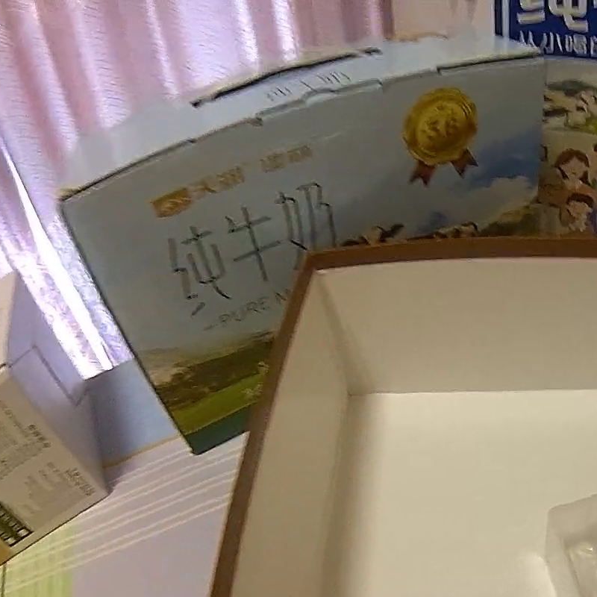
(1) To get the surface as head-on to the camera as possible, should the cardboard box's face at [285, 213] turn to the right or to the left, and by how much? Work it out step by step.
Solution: Normal (right, down, forward): (0.30, 0.49, -0.82)
Result: turn it 17° to the left
